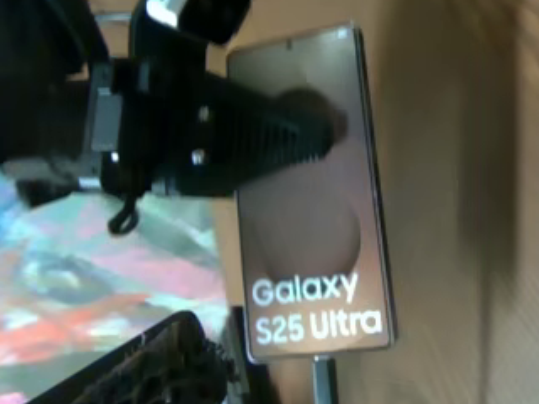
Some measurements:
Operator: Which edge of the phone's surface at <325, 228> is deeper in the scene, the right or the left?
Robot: left
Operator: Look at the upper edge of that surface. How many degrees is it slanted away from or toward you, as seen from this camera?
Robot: toward by 5°
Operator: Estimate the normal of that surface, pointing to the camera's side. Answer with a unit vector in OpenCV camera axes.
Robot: [-0.60, 0.03, -0.80]
